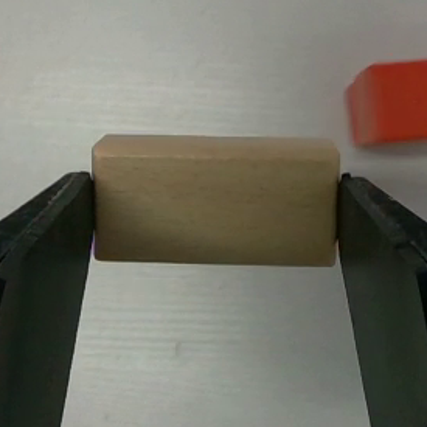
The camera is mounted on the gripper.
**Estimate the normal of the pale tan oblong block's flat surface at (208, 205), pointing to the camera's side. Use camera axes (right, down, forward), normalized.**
(0.00, 0.37, -0.93)

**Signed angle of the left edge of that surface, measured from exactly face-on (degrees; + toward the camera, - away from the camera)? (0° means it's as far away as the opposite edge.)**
0

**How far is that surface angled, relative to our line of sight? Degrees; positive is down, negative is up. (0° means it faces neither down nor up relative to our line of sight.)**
21

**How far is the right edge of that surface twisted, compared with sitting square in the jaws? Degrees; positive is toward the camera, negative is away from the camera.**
-1

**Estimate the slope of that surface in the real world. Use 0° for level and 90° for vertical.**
17 degrees.

